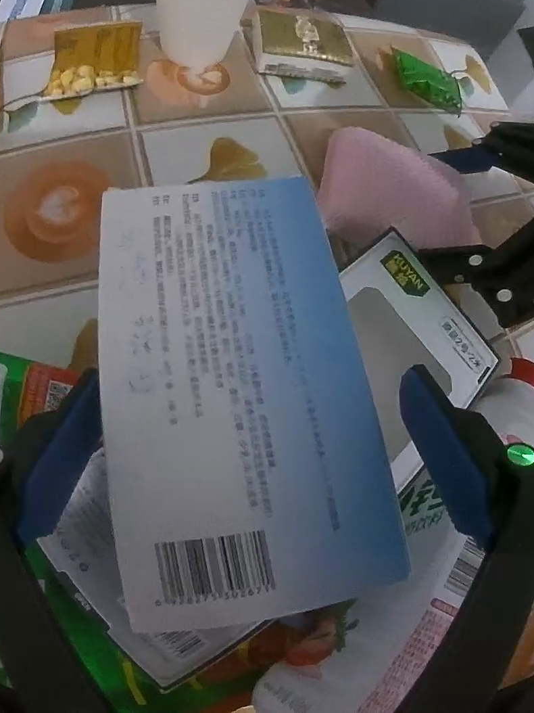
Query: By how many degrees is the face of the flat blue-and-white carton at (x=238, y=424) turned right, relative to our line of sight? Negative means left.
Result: 5
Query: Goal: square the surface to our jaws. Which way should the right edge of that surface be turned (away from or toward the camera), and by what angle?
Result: turn it toward the camera by 7°
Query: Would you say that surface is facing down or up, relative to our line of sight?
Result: up
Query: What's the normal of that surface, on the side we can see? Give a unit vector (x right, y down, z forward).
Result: (0.16, -0.32, -0.93)
